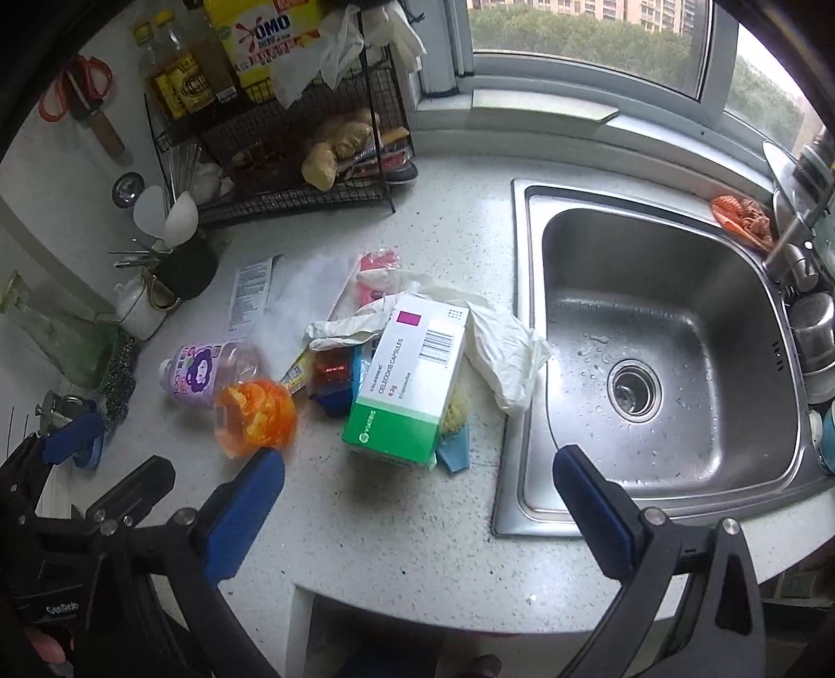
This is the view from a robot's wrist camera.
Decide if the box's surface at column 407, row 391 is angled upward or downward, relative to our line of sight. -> Up.
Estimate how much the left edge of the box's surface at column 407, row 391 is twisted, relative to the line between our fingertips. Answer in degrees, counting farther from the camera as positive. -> 1
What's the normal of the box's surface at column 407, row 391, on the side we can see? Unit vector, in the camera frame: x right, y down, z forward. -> [-0.02, -0.57, -0.82]
